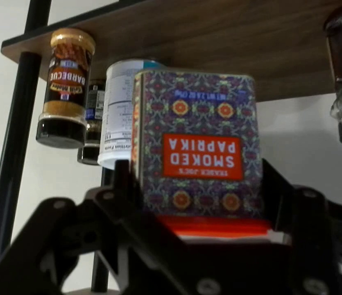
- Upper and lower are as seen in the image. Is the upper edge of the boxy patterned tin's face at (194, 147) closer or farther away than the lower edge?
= farther away
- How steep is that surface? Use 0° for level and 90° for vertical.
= 88 deg
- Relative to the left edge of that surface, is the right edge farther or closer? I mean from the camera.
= farther
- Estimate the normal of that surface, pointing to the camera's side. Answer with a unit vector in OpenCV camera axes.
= x=0.20, y=-0.29, z=-0.94
